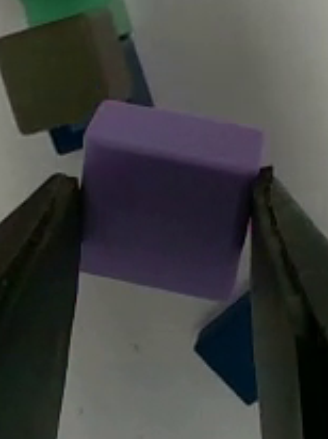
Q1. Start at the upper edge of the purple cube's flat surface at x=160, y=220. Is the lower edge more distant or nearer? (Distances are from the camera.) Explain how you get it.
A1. Normal (right, down, forward): x=-0.16, y=0.54, z=-0.83
Result: More distant.

